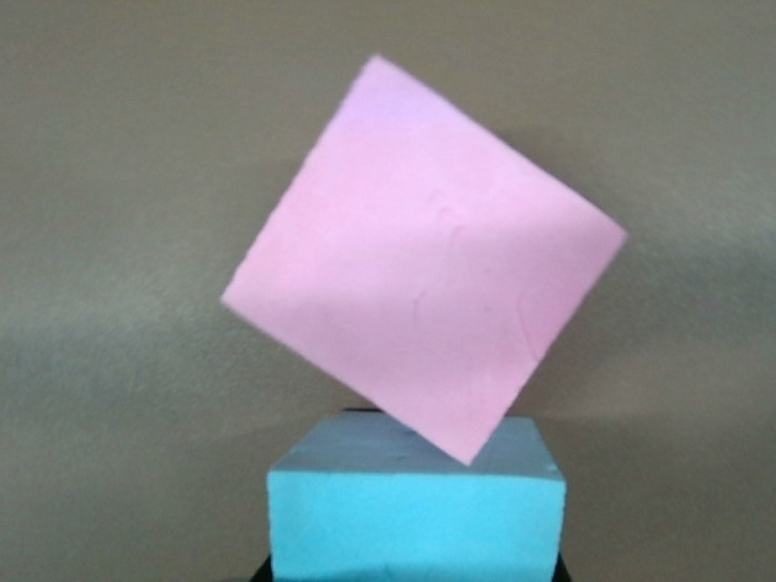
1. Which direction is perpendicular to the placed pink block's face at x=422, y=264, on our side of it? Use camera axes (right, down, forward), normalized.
[-0.13, -0.03, -0.99]
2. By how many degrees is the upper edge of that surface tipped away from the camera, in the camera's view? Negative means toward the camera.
4
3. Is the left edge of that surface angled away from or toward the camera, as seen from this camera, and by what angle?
4° away
